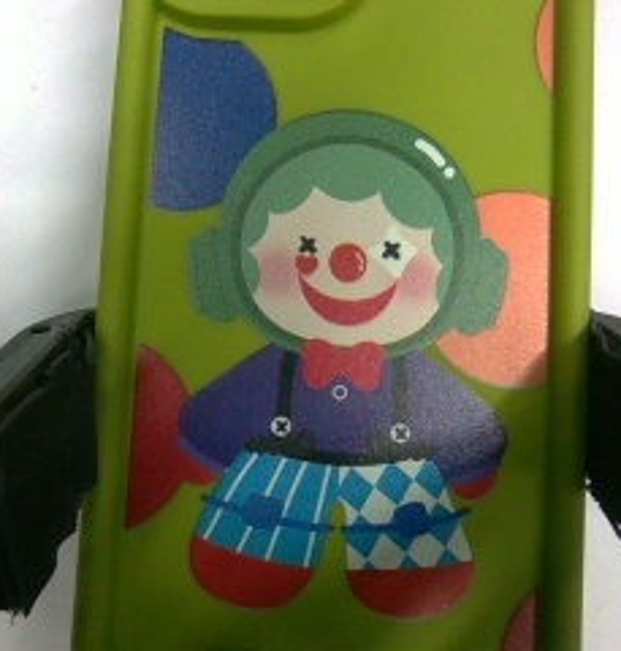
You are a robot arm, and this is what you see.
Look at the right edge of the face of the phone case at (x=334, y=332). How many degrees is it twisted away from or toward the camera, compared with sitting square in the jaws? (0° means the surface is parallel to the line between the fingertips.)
1° toward
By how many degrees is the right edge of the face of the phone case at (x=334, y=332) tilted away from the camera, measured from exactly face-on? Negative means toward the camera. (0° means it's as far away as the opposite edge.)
4
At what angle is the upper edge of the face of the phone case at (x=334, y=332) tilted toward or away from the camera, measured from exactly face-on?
3° away
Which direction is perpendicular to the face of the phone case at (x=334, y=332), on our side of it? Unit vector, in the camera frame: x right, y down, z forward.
x=0.04, y=-0.07, z=-1.00
